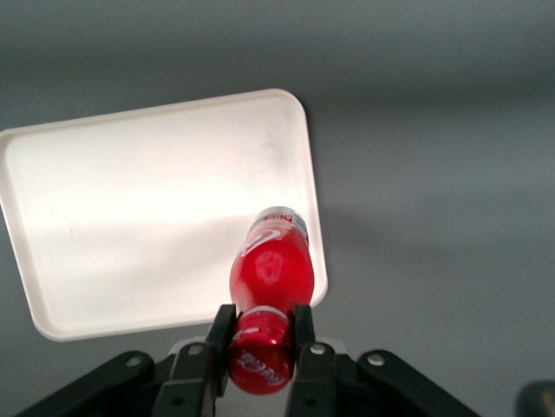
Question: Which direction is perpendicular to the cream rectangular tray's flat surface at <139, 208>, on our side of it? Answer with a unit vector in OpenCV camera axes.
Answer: (-0.01, 0.16, -0.99)

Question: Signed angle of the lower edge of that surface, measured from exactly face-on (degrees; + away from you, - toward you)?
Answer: 10

